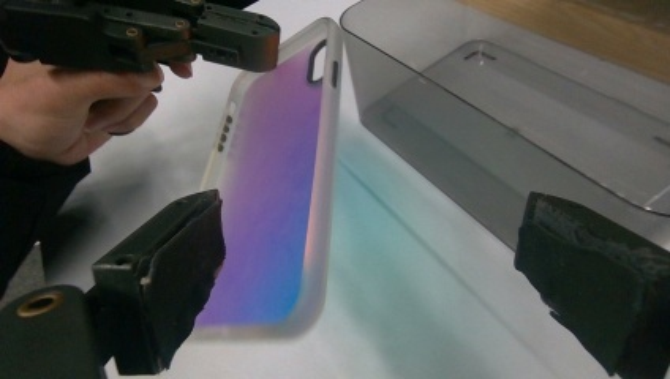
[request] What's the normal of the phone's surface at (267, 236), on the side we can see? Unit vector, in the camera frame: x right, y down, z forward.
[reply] x=-0.56, y=-0.55, z=-0.62
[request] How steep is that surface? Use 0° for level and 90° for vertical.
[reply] 24 deg
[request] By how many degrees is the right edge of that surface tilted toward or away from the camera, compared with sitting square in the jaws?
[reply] 35 deg toward the camera
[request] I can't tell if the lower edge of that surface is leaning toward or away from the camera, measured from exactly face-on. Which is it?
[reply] toward the camera
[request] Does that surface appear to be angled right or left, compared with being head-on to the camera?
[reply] left
